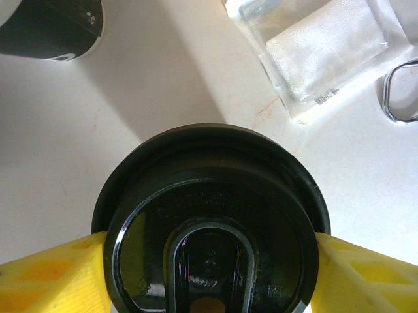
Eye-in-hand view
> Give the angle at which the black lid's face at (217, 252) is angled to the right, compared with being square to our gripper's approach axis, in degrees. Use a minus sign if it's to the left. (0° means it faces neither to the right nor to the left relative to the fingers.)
-1
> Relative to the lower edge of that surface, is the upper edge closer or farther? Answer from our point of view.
Closer
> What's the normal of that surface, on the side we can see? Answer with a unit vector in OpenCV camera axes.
(-0.02, 0.22, -0.97)
